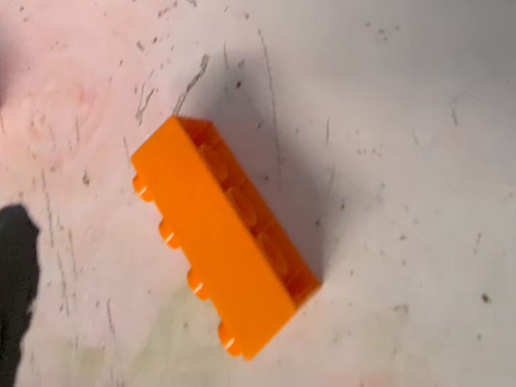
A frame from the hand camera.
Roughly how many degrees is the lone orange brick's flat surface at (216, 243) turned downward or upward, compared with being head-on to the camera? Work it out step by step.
Normal (right, down, forward): [-0.28, 0.03, -0.96]
Result: 5 degrees downward

